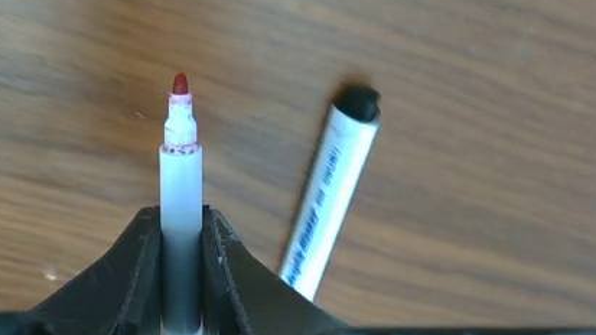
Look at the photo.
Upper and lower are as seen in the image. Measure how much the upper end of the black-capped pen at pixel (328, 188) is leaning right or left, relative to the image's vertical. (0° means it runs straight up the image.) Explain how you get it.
Ends: upper (364, 82); lower (293, 293)
Result: 19 deg right
